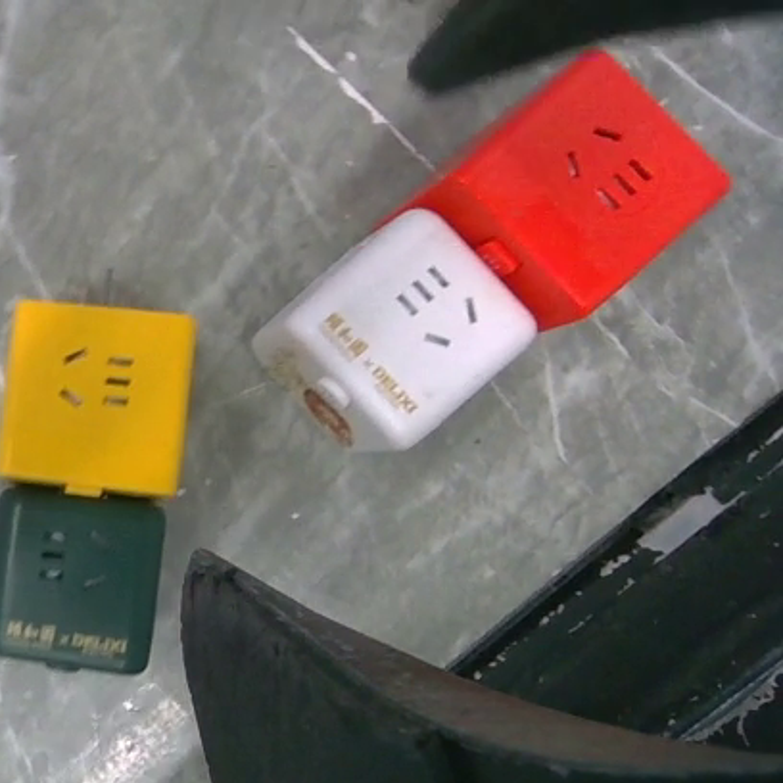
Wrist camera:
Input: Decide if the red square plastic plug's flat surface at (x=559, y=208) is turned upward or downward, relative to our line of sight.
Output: up
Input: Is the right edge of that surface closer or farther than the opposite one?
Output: farther
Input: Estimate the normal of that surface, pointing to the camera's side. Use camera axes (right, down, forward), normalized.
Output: (0.41, -0.12, -0.90)
